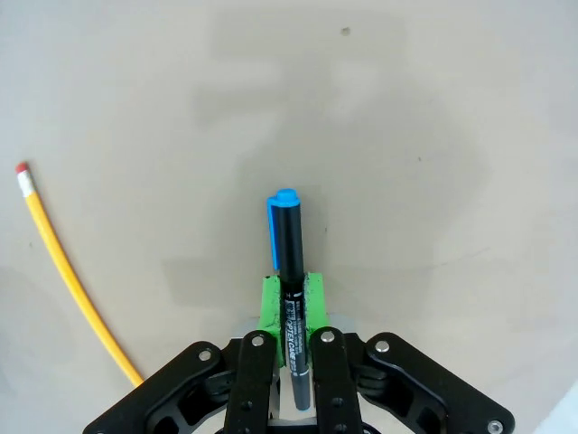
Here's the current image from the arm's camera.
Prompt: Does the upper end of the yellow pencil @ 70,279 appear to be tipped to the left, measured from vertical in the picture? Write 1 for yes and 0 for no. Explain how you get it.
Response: Ends: upper 20,163; lower 139,384
Result: 1

